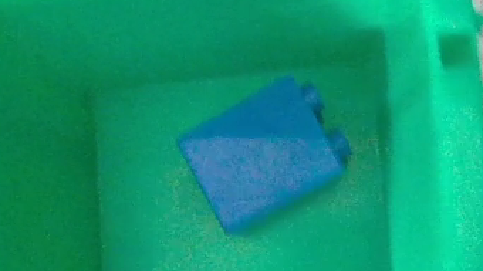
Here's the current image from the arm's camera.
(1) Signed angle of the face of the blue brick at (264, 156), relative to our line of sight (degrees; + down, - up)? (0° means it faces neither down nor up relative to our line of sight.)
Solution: -2
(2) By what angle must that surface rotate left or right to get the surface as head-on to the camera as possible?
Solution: Turn it 6° right
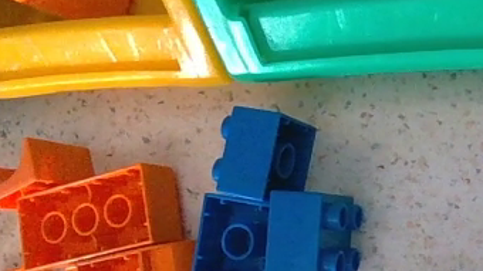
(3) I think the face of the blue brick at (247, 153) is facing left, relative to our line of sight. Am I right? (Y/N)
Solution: Y
